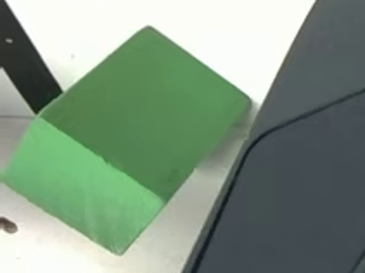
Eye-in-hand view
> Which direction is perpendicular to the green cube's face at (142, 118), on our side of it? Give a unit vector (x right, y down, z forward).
(0.30, -0.43, -0.85)
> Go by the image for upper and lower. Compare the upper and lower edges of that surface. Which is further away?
upper
